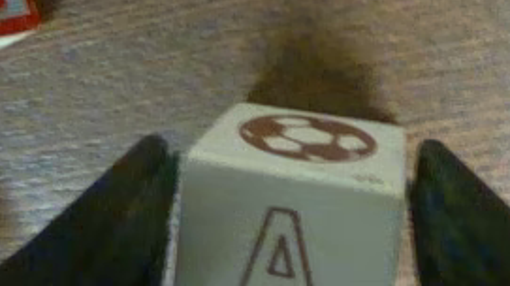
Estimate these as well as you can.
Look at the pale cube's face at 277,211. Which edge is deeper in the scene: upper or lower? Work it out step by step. Normal (right, down, forward): (-0.16, 0.26, -0.95)
Result: the lower edge
